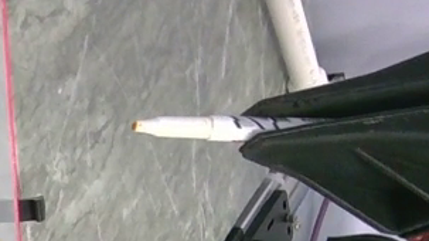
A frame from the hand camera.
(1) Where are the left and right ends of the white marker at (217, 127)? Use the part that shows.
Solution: (132, 128) and (312, 125)
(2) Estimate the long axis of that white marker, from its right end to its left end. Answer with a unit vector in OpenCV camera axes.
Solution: [-0.95, -0.04, -0.30]
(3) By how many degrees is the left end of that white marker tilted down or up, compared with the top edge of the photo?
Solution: 1° down.
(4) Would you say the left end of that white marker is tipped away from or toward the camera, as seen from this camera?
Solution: Toward the camera.
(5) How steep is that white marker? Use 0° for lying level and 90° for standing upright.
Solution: 46°.
